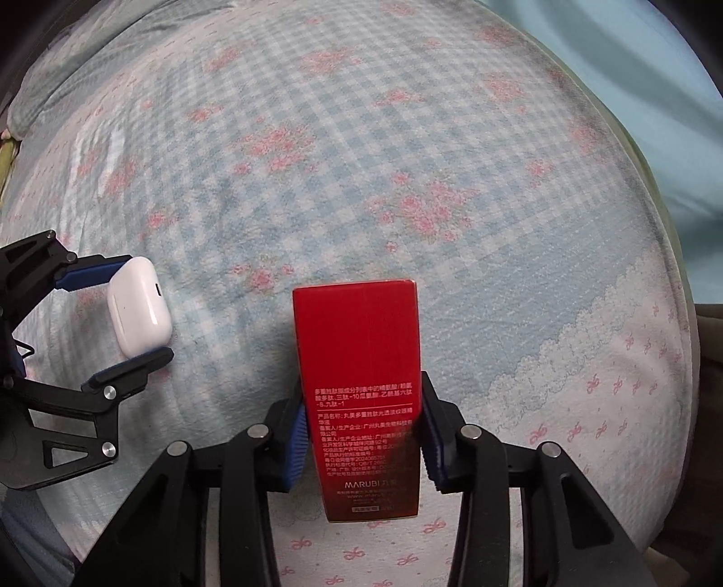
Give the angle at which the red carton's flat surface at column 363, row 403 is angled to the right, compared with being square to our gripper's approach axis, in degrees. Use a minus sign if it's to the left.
1
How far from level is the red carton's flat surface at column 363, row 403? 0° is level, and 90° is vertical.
7°
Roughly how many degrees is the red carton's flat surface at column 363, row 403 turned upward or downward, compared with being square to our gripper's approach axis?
upward by 11°
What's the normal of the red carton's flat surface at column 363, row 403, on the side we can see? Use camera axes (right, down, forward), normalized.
(0.01, 0.01, -1.00)
